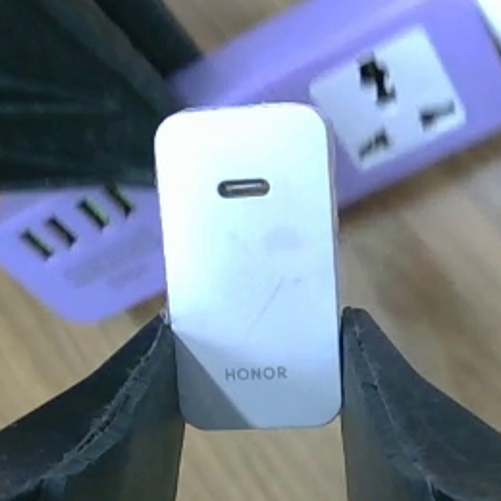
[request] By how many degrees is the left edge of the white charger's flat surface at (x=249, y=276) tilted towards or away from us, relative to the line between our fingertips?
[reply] away from us by 1°
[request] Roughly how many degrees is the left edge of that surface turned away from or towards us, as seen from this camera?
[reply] away from us by 5°
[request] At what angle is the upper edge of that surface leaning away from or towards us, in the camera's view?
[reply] towards us by 13°
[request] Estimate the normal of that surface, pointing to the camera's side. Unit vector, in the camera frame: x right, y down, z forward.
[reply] (-0.08, 0.19, -0.98)
